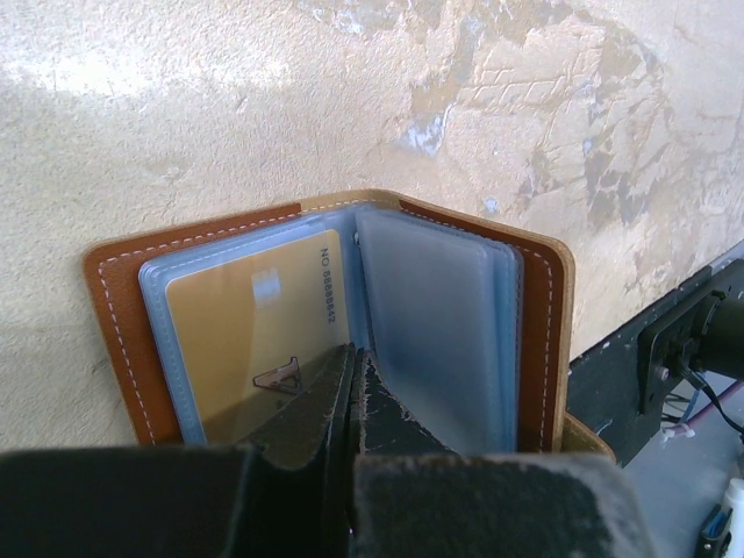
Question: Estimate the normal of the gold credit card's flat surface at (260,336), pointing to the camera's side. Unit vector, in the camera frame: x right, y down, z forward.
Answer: (0.66, 0.21, -0.72)

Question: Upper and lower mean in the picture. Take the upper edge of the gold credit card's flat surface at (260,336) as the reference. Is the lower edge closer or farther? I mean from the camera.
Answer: farther

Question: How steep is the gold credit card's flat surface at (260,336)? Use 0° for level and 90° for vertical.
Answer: 5 degrees

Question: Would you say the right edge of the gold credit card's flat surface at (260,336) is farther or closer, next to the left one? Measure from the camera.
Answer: farther

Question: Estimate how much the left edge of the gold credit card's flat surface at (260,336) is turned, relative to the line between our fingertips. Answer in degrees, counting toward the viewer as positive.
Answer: 42

